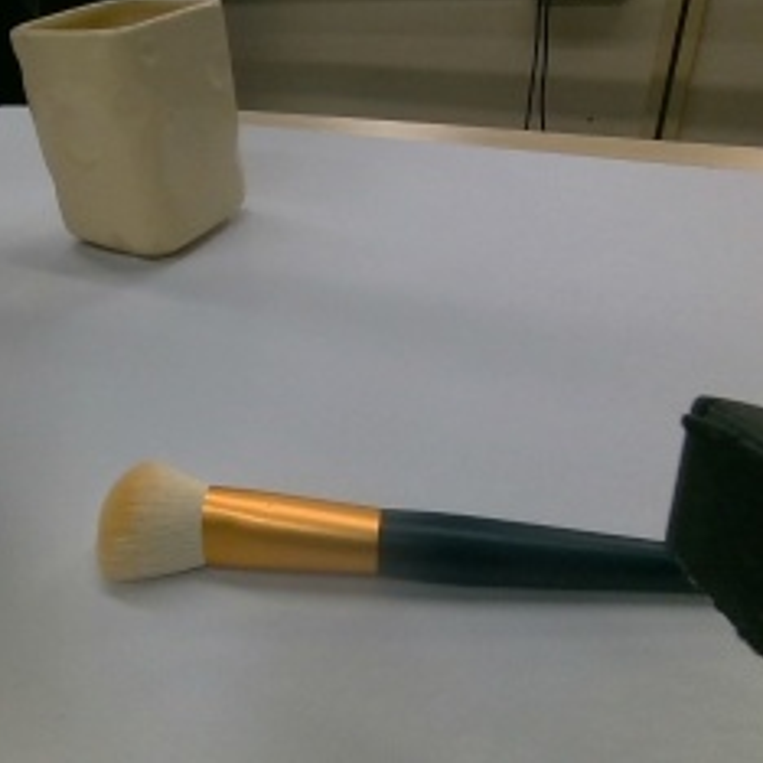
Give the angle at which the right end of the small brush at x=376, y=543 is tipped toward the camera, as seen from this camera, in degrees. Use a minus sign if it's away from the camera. -1
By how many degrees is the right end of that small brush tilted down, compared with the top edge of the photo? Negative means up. 6
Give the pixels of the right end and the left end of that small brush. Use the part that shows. x=692, y=573 and x=100, y=515
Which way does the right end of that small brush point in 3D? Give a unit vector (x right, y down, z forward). [1.00, 0.07, 0.01]
